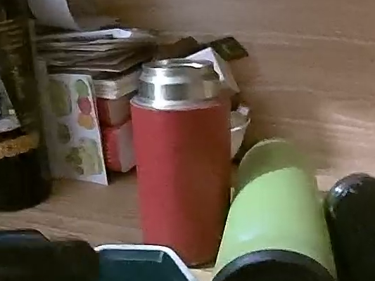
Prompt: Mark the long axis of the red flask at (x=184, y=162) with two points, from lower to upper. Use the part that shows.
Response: (x=187, y=266) and (x=177, y=58)

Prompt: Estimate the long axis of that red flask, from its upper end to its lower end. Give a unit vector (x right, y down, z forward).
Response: x=0.04, y=0.96, z=0.28

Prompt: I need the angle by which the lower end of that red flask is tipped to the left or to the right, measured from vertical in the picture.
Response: 3° to the right

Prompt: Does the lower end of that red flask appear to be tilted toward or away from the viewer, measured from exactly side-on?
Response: away from the viewer

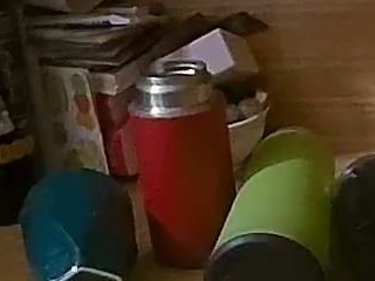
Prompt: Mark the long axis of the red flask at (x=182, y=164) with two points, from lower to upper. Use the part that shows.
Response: (x=191, y=267) and (x=174, y=59)

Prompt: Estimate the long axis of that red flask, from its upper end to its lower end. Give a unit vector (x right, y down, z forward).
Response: x=0.07, y=0.96, z=0.28

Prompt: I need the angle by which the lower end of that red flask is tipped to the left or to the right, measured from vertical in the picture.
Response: 4° to the right

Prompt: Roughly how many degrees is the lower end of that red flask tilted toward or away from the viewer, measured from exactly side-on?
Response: 18° away from the viewer

